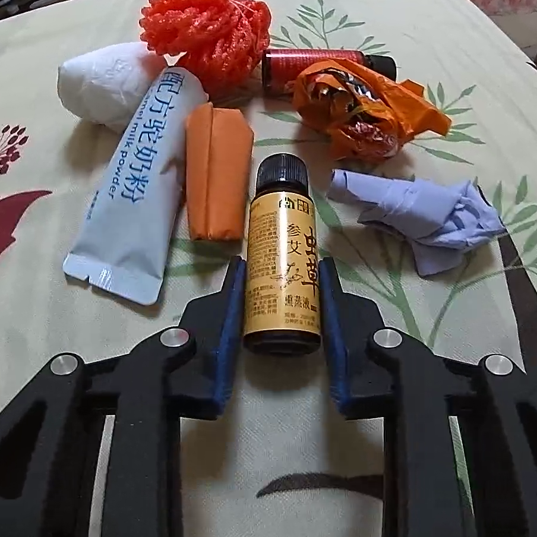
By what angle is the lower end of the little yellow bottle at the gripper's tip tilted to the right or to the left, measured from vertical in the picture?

2 degrees to the right

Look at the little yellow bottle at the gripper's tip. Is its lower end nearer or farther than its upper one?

Nearer

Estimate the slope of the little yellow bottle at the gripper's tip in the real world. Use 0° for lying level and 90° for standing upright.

0 degrees

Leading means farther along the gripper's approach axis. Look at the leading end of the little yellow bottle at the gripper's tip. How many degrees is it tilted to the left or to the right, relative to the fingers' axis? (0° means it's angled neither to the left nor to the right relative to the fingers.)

2 degrees to the left

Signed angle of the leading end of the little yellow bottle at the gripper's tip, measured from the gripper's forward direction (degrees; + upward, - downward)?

36

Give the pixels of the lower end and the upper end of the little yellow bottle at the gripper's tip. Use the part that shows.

(286, 355) and (280, 153)

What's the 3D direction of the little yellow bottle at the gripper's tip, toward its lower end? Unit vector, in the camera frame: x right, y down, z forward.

x=0.01, y=0.90, z=-0.43

